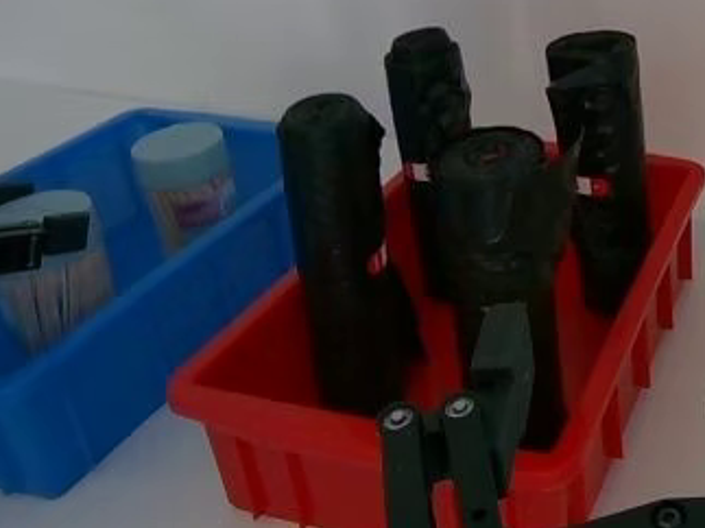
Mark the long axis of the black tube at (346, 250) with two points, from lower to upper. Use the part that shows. (374, 413) and (319, 95)
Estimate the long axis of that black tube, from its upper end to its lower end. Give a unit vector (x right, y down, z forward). x=0.17, y=0.82, z=0.54
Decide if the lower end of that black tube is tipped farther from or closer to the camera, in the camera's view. Farther.
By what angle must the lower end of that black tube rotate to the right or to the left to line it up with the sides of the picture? Turn it 10 degrees left.
